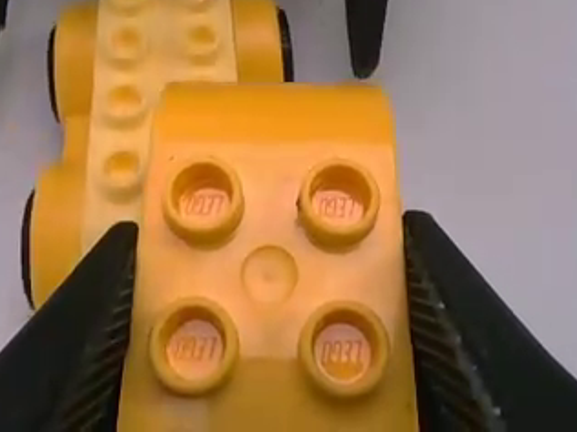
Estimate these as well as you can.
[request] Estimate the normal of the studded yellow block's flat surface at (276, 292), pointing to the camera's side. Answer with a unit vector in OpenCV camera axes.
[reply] (0.03, -0.27, -0.96)
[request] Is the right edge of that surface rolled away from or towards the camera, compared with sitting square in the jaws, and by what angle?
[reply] 0 degrees
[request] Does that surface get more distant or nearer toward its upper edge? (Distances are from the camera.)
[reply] More distant
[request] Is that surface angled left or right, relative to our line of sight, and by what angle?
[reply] Right by 1 degree
